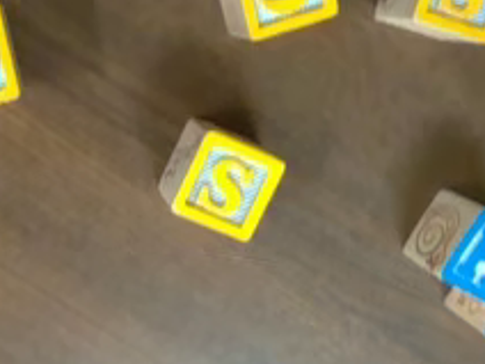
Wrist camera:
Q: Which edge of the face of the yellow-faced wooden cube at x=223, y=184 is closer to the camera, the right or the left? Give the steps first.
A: Normal (right, down, forward): x=0.25, y=0.24, z=-0.94
Result: Left
